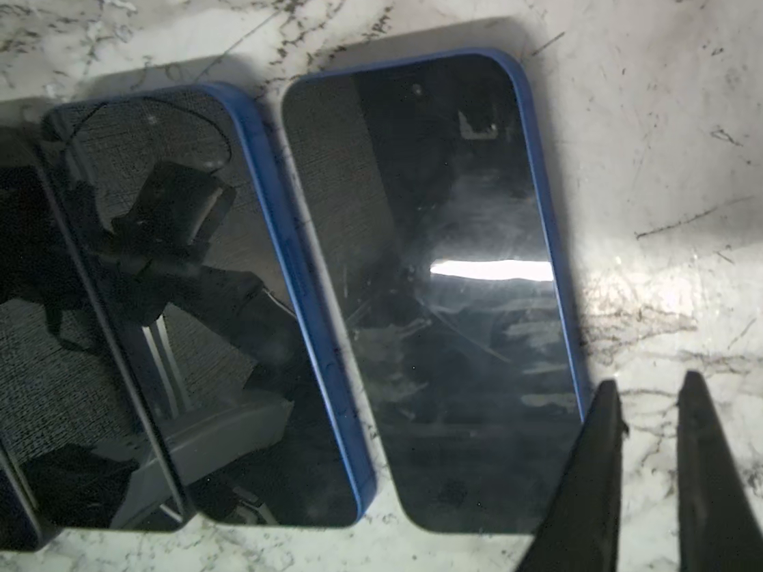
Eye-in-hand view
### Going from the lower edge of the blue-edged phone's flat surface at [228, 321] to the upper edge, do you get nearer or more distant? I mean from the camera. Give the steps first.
Normal (right, down, forward): x=-0.55, y=0.46, z=-0.70
Result: Nearer

